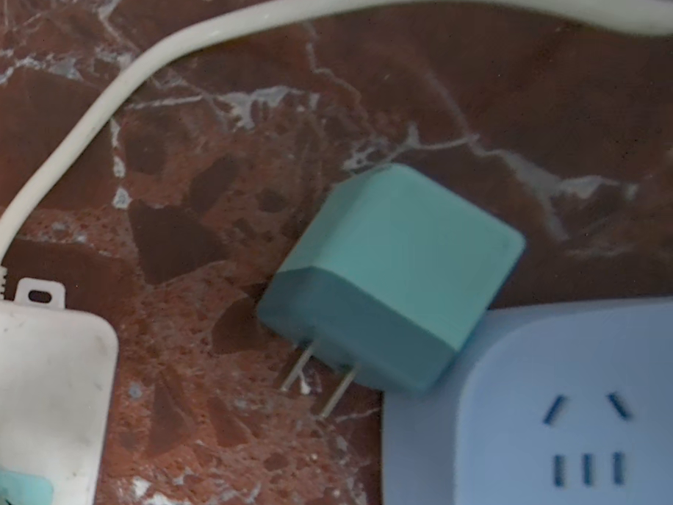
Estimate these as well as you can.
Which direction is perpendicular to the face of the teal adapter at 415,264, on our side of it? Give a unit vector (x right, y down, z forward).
[0.52, -0.15, -0.84]
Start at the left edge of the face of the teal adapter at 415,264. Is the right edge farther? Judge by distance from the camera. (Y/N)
Y
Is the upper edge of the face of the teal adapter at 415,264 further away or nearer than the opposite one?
Further away.
